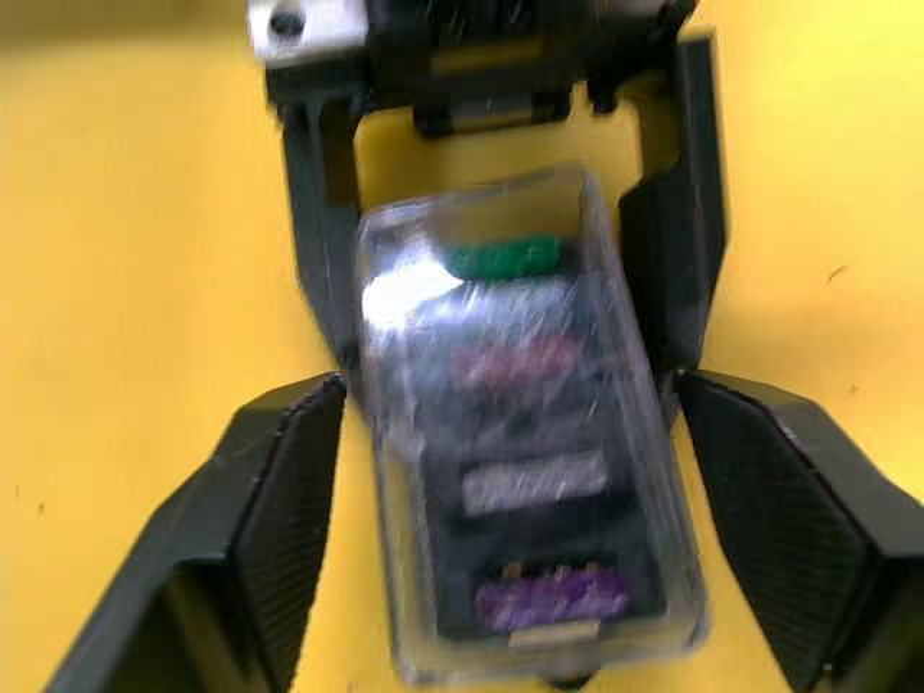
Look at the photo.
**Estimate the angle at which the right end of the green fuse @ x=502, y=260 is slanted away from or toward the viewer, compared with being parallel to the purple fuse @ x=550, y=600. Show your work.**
Ends: right x=560, y=255; left x=445, y=266
Axis, left to right (right, down, forward): [0.99, -0.07, -0.15]
Other ends: right x=625, y=589; left x=475, y=611
Other axis, left to right: [0.98, -0.18, -0.08]
Result: 4 deg toward the viewer.

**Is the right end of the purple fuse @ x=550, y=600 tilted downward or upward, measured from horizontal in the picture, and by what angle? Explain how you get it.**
Ends: right x=625, y=589; left x=475, y=611
Result: 8 deg upward.

